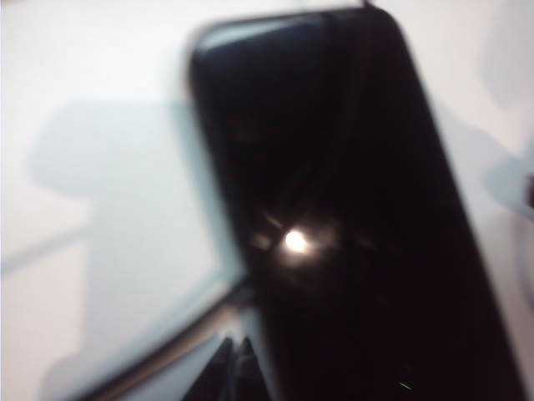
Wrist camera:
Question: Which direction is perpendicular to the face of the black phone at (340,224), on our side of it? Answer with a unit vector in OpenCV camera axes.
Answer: x=0.35, y=-0.16, z=-0.92

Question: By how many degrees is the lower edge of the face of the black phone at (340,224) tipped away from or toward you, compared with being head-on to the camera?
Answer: Toward by 7°.

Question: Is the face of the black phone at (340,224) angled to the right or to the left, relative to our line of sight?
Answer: Right.

